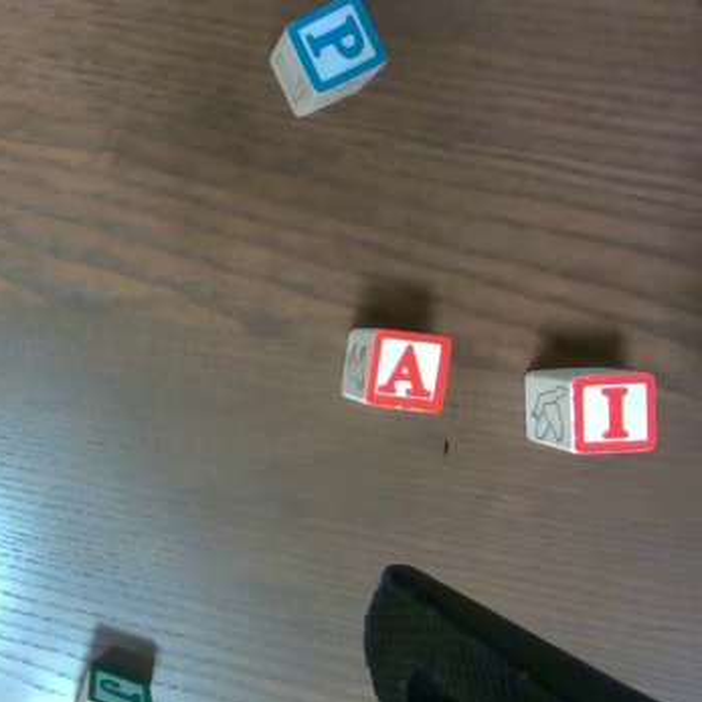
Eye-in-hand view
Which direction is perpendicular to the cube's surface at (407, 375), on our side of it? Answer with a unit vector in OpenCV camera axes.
x=0.30, y=0.06, z=-0.95
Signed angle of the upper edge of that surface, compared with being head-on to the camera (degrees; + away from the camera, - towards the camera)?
-6
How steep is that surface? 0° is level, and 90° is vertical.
1 deg.
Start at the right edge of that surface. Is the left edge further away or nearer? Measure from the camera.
Nearer.
